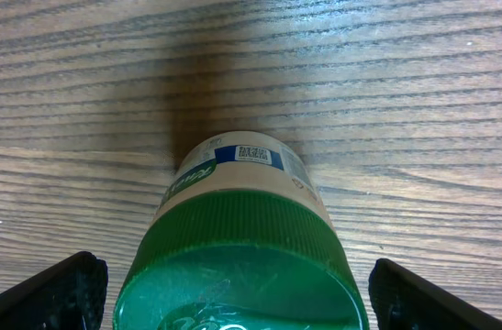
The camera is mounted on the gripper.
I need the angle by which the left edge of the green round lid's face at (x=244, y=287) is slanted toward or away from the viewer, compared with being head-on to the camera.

0°

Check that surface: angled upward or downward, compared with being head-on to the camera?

Down

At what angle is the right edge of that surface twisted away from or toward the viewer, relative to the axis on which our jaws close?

1° toward

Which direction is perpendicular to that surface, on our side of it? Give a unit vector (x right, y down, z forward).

x=0.02, y=0.32, z=-0.95

